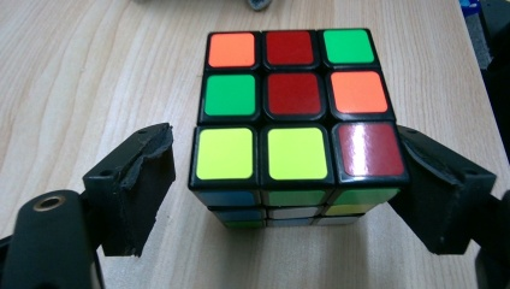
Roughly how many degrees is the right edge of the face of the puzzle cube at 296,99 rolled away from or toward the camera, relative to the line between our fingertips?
Toward the camera by 2 degrees.
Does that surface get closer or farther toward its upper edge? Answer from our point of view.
Farther.
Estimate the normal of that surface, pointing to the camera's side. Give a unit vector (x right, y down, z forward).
(-0.03, -0.40, -0.92)
